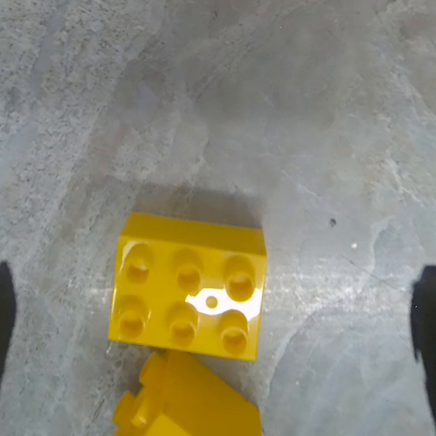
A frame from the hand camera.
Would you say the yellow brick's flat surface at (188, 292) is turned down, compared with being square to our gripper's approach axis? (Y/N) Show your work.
Normal (right, down, forward): (0.01, 0.35, -0.94)
Fingers: (-0.02, -0.74, 0.67)
Result: N
